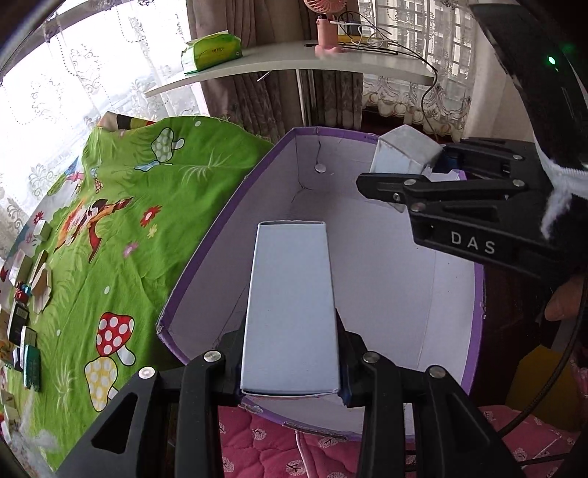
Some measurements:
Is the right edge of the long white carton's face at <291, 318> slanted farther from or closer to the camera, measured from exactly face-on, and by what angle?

0 deg.

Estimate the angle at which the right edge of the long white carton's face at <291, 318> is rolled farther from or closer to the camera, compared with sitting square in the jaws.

1 deg closer.

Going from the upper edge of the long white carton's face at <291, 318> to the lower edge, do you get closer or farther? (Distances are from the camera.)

Closer.

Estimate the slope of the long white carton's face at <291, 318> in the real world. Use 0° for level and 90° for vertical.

10 deg.

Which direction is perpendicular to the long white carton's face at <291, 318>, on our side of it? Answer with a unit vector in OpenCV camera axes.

x=0.00, y=-0.66, z=-0.75

